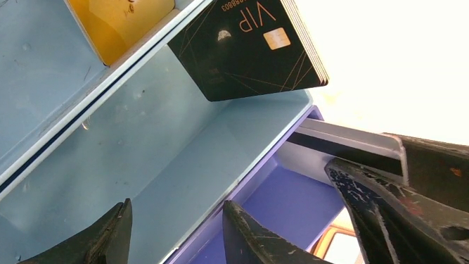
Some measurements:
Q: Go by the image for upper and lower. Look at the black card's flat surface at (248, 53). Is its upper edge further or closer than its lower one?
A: Closer
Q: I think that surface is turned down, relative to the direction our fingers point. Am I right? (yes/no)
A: Yes
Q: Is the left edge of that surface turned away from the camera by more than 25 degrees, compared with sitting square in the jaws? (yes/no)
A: Yes
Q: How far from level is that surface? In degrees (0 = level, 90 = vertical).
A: 82 degrees
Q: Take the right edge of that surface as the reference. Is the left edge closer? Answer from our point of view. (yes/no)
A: No
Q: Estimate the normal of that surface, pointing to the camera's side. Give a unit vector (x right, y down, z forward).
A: x=-0.56, y=0.68, z=-0.47
